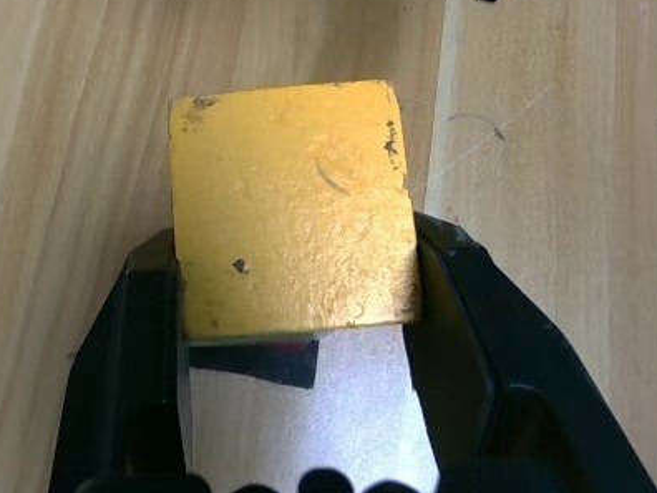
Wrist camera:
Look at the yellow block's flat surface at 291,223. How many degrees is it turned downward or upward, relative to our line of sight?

Up by 10 deg

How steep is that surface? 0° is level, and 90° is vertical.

6 deg

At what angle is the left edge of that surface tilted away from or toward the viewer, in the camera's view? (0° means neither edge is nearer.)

Toward by 2 deg

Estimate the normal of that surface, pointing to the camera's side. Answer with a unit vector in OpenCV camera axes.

[0.09, -0.14, -0.99]

